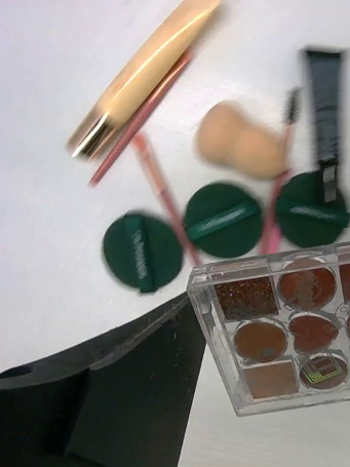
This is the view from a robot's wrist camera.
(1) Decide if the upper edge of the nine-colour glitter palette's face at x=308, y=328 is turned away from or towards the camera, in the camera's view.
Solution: towards
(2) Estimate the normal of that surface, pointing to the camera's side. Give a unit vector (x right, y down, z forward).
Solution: x=-0.25, y=0.43, z=-0.87
